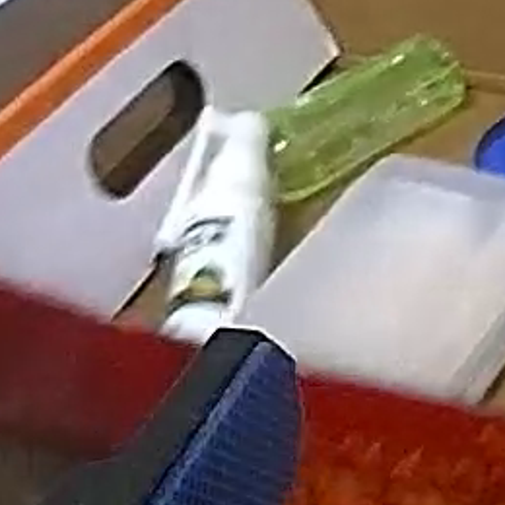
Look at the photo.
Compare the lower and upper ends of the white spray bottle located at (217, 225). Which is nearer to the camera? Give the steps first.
Ends: upper (240, 107); lower (196, 343)
Axis, lower to upper (right, down, forward): (0.12, -0.71, 0.69)
Result: the lower end
